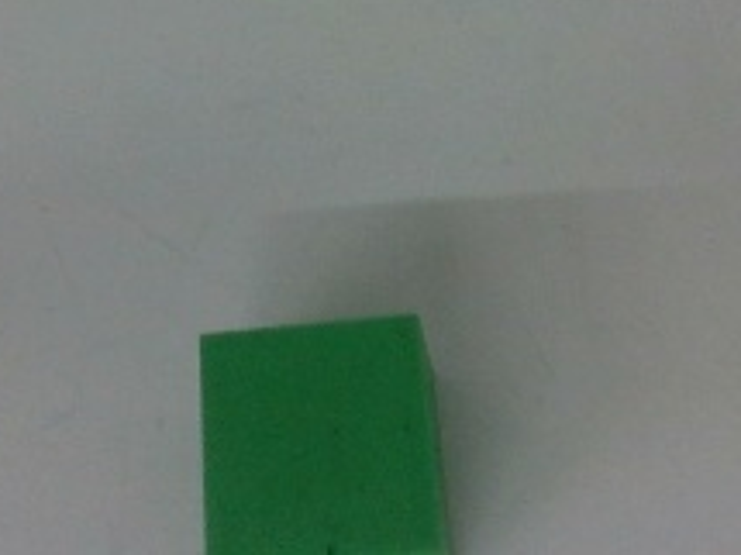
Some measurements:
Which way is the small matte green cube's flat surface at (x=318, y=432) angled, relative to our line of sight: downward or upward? up
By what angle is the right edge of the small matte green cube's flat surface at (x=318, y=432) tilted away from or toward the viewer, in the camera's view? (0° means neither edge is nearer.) toward by 5°
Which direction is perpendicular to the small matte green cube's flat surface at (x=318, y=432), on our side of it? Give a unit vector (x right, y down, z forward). [-0.05, -0.28, -0.96]
